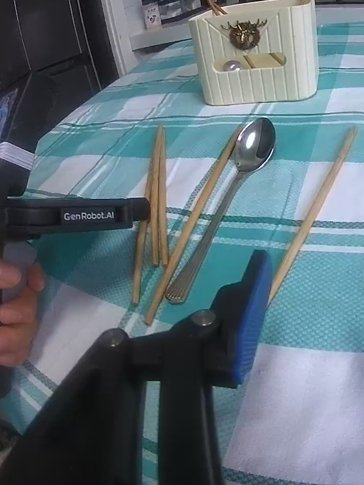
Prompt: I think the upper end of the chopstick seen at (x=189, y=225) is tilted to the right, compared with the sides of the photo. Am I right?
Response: Yep

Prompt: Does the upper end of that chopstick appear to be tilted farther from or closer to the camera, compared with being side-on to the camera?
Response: Farther from the camera

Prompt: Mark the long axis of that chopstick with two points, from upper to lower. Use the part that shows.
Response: (x=239, y=128) and (x=146, y=324)

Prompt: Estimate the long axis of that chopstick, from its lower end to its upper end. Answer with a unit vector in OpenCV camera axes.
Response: x=0.37, y=-0.76, z=0.54

